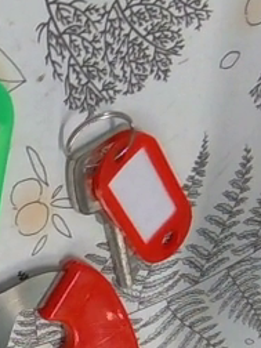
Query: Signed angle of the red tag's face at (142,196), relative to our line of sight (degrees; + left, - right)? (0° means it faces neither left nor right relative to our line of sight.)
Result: -47
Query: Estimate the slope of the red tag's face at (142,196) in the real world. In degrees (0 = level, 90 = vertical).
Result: 4 degrees
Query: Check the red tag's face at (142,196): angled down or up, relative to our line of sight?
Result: Down
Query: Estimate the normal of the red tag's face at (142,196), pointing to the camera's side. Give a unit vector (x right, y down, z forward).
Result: (0.69, 0.27, -0.67)
